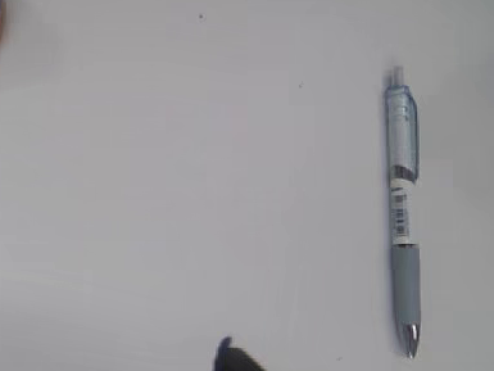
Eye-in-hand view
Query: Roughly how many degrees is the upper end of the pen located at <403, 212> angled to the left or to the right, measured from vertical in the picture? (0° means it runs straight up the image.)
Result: To the left by 2 degrees.
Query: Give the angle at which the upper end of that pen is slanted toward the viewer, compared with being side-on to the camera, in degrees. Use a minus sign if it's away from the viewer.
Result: -11
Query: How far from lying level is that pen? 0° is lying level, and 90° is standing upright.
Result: 0 degrees.
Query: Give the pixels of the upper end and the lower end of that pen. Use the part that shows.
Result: <400, 67> and <408, 357>
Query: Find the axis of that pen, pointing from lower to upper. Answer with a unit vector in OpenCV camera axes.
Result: [0.00, -0.97, 0.23]
